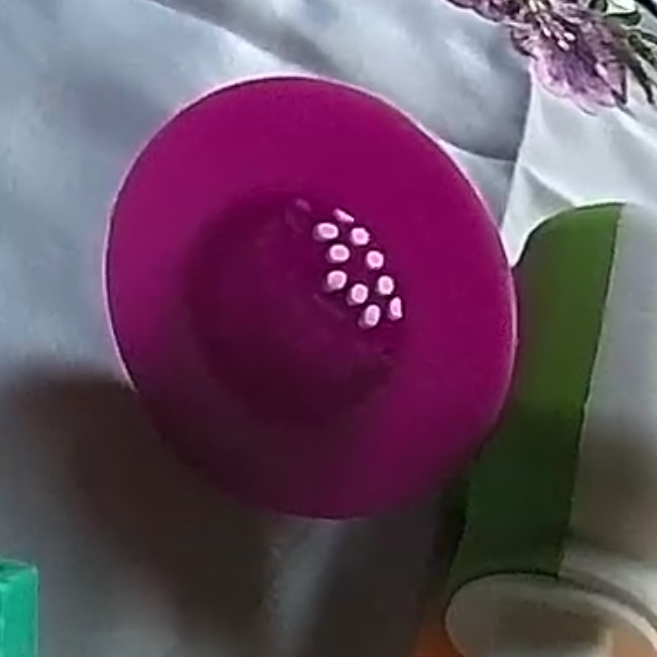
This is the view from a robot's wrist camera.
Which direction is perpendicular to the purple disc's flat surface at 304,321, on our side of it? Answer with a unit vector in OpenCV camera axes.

(-0.31, 0.21, -0.93)

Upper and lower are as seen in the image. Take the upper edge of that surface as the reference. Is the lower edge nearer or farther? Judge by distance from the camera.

Farther.

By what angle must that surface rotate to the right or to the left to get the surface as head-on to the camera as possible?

Turn it right by 19 deg.

